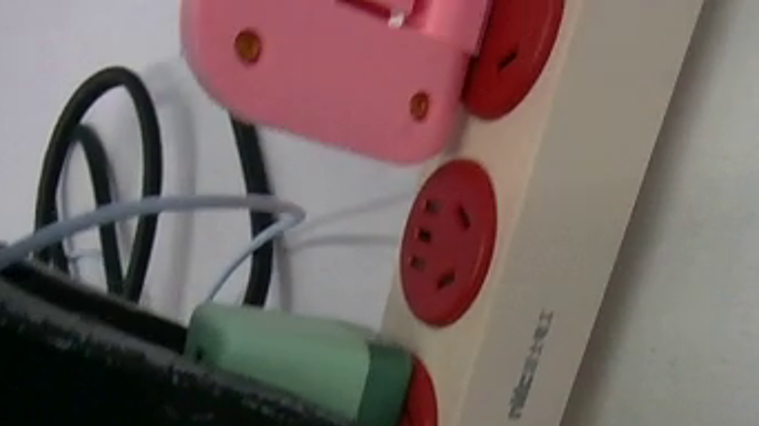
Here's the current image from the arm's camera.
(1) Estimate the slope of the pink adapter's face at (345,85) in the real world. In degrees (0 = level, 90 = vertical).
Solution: 67 degrees
